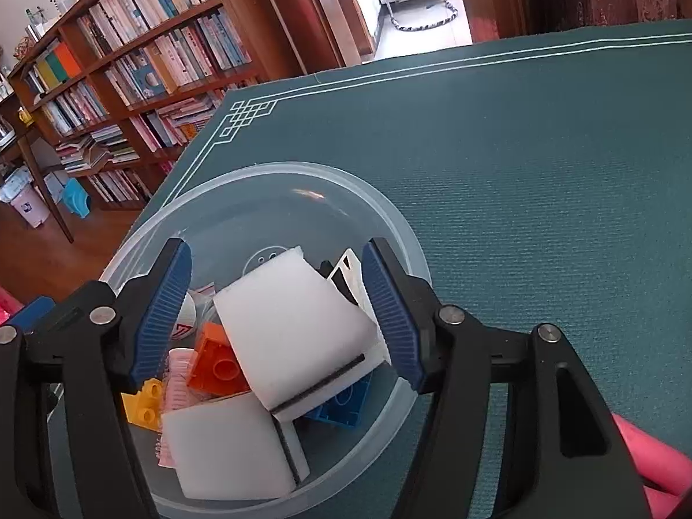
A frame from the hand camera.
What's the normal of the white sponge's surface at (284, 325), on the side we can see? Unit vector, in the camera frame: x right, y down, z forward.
(-0.24, -0.66, -0.71)
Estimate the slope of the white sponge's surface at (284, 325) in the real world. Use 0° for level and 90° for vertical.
9°.
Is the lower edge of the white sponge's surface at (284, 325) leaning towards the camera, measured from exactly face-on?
Yes.
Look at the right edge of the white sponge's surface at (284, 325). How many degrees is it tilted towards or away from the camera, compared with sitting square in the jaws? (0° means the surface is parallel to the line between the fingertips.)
Towards by 21°.
